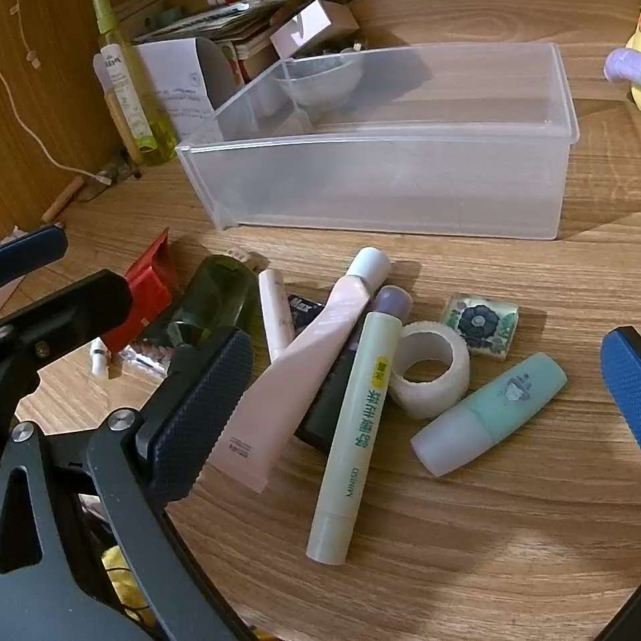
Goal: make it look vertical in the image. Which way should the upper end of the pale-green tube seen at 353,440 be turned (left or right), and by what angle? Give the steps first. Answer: Ends: upper 383,313; lower 325,563
Result: turn it 13° left
